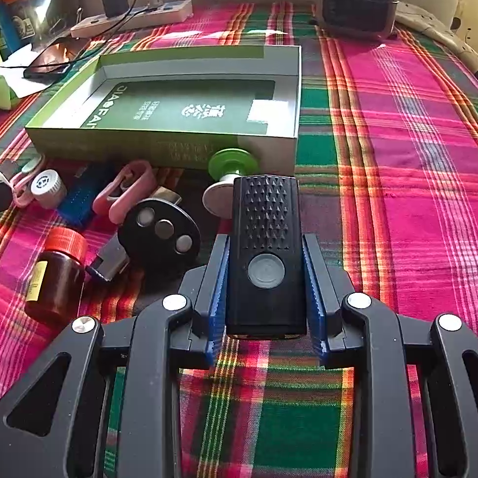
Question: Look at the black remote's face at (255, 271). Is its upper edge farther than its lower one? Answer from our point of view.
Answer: Yes.

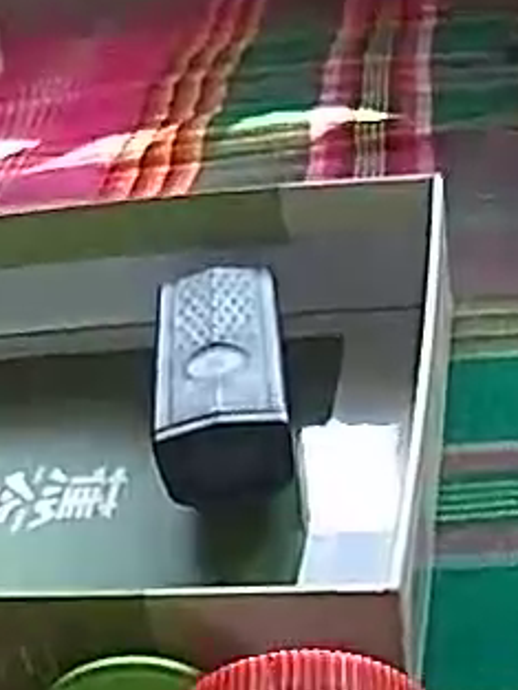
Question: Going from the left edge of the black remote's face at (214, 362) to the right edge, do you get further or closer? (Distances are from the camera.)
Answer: Closer.

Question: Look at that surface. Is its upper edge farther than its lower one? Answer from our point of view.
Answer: Yes.

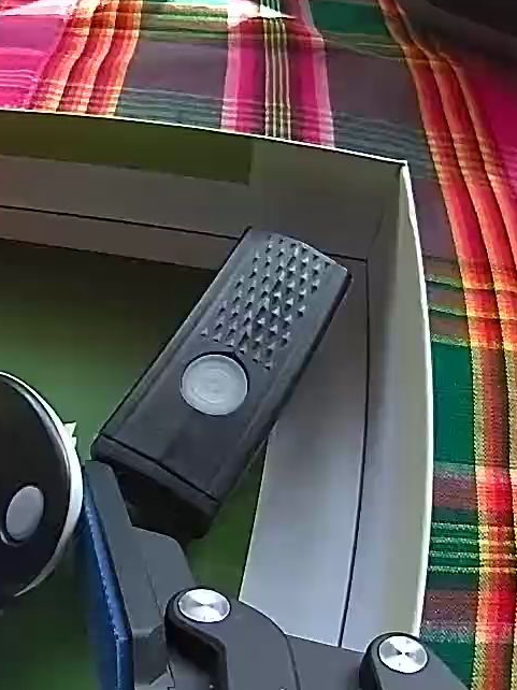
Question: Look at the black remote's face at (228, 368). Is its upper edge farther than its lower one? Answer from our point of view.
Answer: Yes.

